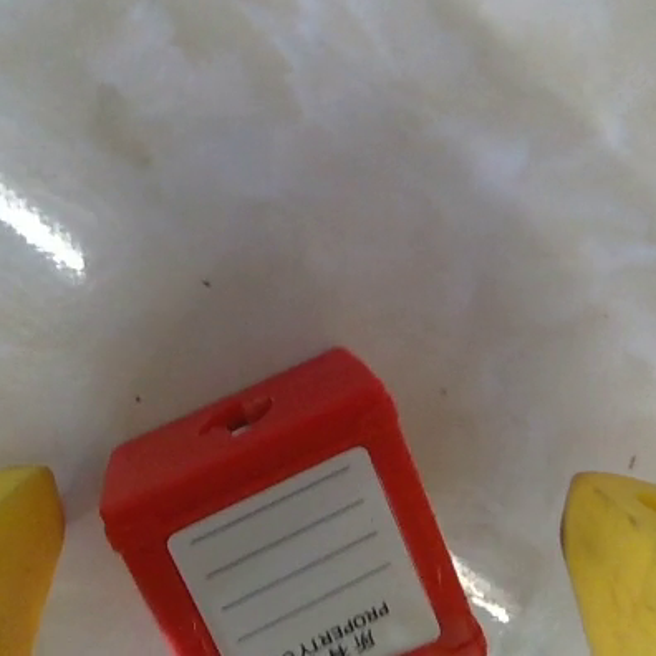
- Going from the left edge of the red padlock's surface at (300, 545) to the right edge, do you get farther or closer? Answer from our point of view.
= Farther.
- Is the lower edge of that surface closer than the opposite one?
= No.
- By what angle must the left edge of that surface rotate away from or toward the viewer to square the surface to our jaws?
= Turn it away from the viewer by 11°.
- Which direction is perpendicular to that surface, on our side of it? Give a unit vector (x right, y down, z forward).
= [0.22, 0.21, -0.95]
